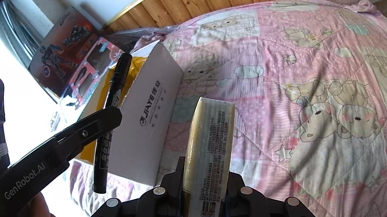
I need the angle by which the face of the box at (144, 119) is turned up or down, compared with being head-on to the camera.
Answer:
7 degrees up
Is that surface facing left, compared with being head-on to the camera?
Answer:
nope
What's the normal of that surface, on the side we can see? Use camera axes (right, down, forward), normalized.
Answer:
x=0.88, y=-0.12, z=-0.46
